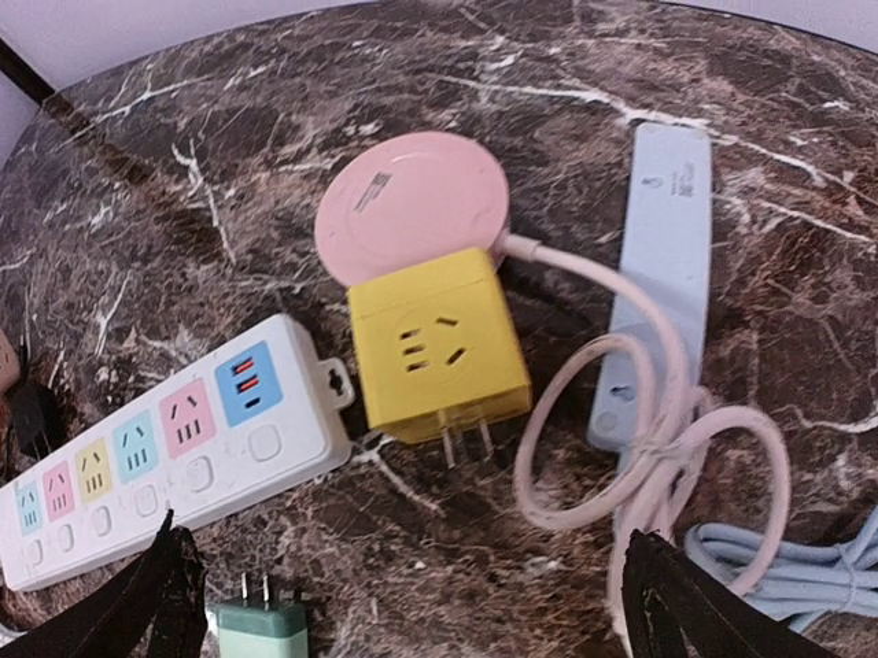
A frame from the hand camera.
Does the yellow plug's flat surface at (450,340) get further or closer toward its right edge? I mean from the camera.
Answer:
Closer.
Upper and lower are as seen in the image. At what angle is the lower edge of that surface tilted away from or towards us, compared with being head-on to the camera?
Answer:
Towards us by 18°.
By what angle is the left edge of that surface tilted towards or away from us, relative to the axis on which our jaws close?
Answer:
Away from us by 12°.
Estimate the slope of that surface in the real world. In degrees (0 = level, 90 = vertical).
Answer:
0°.
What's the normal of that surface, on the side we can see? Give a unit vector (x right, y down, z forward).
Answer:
x=-0.20, y=-0.33, z=-0.92
